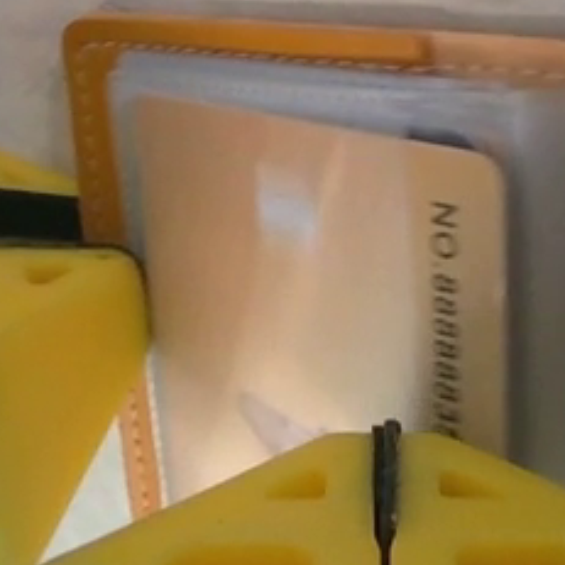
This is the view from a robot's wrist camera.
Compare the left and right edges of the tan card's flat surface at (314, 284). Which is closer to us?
Right.

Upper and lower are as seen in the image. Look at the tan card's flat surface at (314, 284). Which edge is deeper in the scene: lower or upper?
Lower.

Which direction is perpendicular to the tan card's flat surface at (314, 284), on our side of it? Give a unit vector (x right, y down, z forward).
[-0.69, 0.34, -0.64]

